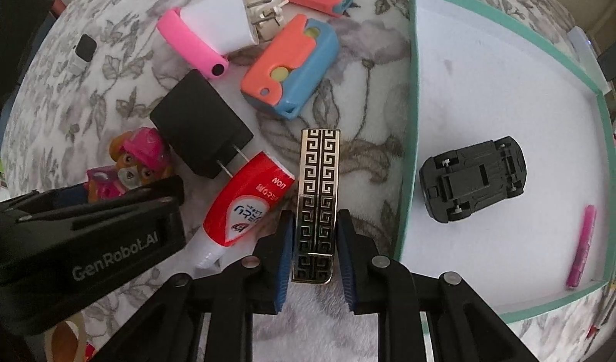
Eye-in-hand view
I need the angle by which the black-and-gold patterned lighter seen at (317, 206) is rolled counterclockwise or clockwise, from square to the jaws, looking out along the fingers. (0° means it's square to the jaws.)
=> clockwise by 6 degrees
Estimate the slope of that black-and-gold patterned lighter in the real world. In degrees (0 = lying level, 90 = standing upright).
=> 2 degrees
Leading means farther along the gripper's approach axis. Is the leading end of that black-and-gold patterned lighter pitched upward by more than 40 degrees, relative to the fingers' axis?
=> yes
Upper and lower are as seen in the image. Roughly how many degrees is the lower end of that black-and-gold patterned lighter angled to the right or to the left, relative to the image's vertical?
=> to the left by 5 degrees
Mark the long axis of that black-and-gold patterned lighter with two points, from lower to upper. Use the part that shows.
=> (310, 283) and (324, 128)
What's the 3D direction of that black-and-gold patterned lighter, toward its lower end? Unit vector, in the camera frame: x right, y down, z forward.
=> (-0.09, 0.98, -0.17)
